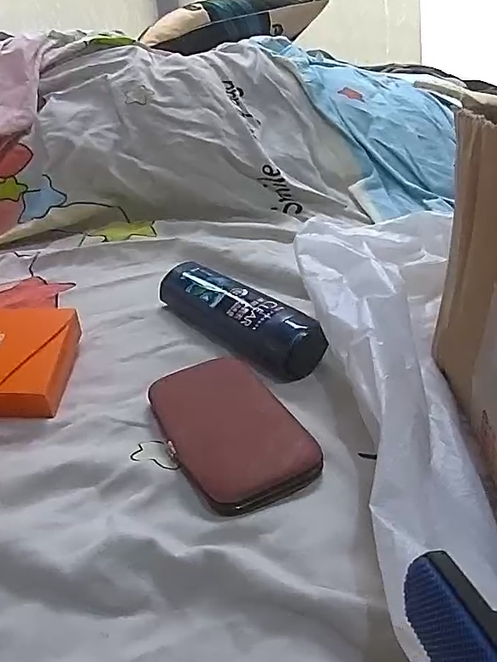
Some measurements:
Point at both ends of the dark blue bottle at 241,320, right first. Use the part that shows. 317,367 and 164,274
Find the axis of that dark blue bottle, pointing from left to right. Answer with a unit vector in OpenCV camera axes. [0.65, 0.40, -0.65]
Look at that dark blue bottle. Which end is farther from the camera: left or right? The left end.
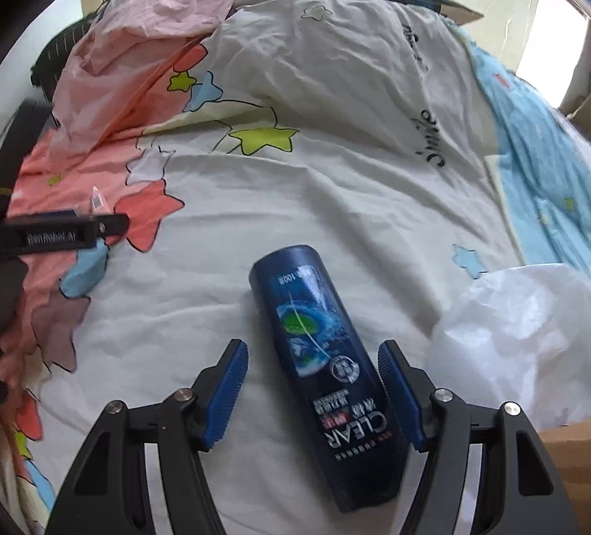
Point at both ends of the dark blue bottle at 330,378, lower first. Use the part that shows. 383,502 and 280,249
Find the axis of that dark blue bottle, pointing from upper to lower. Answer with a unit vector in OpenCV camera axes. [0.32, 0.82, -0.48]
